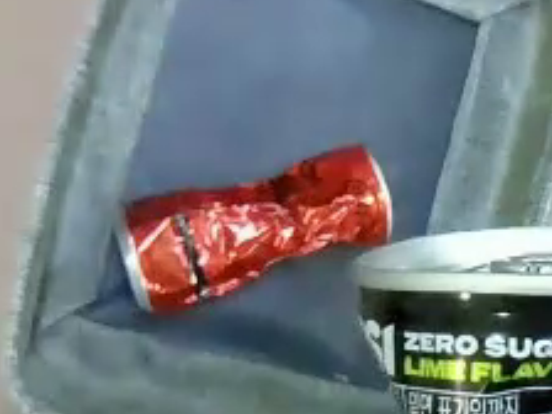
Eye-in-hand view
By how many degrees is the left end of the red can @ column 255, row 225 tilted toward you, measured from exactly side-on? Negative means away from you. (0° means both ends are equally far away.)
6

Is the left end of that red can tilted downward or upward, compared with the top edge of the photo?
down

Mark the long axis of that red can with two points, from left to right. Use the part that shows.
column 127, row 272 and column 385, row 181

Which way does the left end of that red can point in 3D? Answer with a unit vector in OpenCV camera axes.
x=-0.94, y=0.32, z=-0.13

